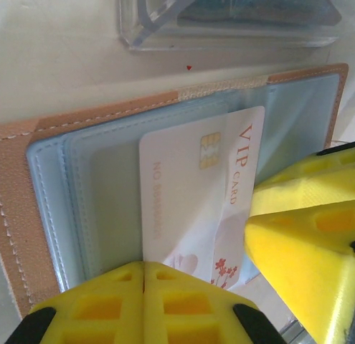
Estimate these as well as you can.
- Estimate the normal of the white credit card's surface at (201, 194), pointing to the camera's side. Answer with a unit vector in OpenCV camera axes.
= [0.65, 0.31, -0.70]
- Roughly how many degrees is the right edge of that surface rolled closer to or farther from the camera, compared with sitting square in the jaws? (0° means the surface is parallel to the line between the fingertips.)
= 34 degrees farther
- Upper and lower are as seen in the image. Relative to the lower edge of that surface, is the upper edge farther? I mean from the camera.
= nope
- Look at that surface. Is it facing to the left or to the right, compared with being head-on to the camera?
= right
